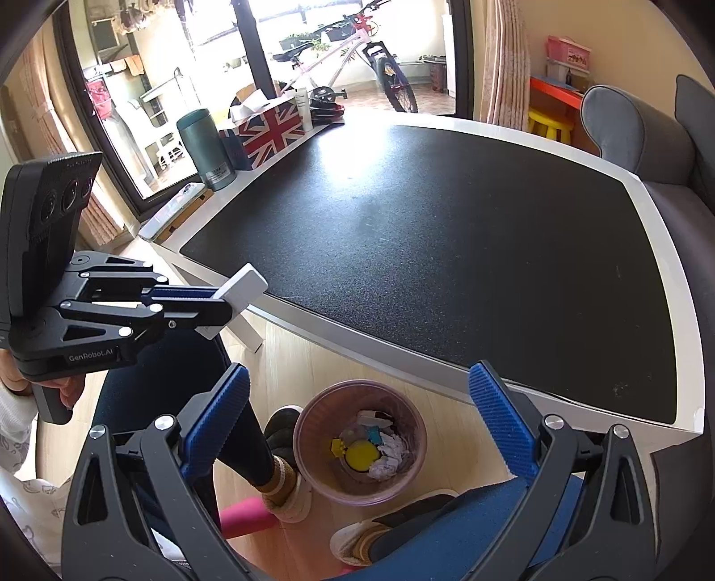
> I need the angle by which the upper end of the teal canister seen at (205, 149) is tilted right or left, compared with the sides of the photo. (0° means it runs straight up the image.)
left by 23°
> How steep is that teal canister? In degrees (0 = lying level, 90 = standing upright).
87°
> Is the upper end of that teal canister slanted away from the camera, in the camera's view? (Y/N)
N
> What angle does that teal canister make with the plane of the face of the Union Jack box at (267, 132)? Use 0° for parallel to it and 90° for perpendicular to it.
2°
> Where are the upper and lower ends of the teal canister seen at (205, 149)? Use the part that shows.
(190, 111) and (222, 188)
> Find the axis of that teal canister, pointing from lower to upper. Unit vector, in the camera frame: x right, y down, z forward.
x=-0.15, y=-0.64, z=-0.75
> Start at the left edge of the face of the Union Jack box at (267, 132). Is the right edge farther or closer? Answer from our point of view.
farther
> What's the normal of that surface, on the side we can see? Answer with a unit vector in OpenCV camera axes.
x=0.84, y=0.34, z=-0.42
